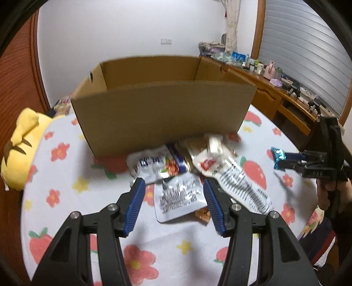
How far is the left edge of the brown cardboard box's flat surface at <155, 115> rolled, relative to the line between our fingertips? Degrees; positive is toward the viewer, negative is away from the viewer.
18

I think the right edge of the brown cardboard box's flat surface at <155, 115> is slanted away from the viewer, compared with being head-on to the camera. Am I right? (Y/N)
Y

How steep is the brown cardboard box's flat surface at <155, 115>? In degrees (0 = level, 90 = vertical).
87 deg.

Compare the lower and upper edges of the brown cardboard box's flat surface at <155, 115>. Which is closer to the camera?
Upper.

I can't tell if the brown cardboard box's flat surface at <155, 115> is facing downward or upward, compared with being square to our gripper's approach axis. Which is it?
Down.

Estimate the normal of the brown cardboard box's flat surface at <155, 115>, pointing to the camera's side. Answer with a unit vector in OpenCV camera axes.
x=0.32, y=0.72, z=-0.62

